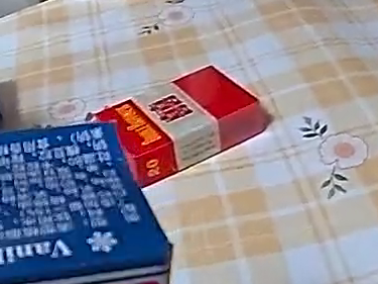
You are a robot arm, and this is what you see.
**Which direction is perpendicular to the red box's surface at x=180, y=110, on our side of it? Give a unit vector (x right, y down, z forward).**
[-0.10, -0.79, -0.60]

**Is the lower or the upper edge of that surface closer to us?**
The lower edge.

